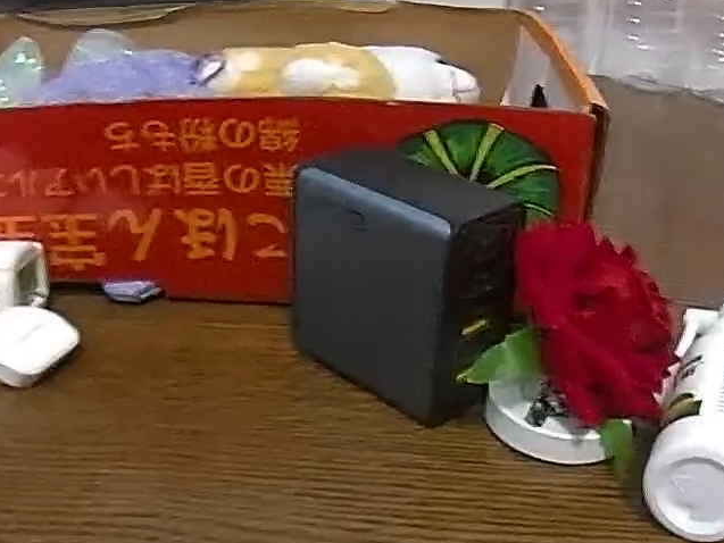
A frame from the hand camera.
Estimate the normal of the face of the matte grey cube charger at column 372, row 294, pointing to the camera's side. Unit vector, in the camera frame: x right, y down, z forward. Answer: (-0.69, 0.28, -0.67)
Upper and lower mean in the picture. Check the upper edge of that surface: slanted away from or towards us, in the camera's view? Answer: towards
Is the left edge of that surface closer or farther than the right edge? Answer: farther
